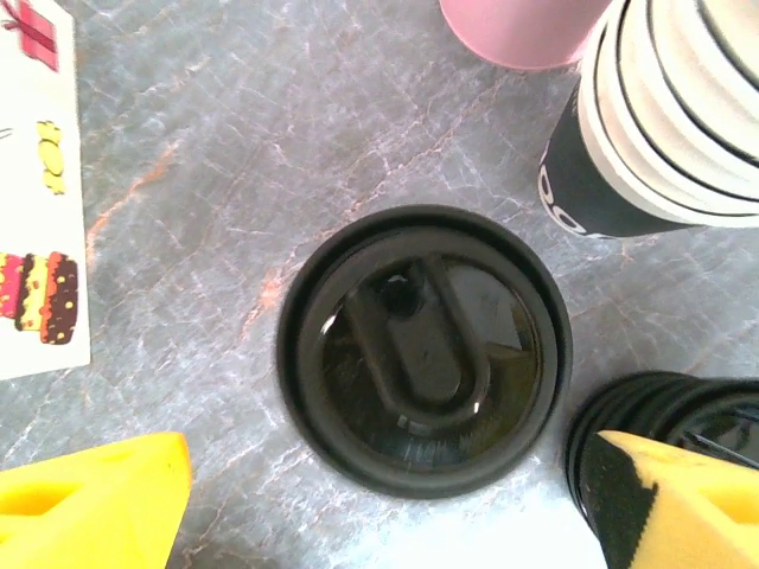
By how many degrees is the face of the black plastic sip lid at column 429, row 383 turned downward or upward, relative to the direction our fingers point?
25° up

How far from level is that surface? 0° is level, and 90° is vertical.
5°

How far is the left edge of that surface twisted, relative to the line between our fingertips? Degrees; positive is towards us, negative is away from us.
0

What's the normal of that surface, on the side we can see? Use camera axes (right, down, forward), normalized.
x=-0.02, y=0.01, z=-1.00

